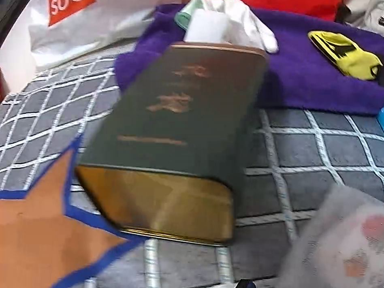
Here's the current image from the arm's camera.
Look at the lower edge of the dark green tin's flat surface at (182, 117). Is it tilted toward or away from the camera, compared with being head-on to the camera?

Toward

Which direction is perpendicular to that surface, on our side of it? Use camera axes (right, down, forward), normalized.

x=-0.07, y=-0.71, z=-0.70

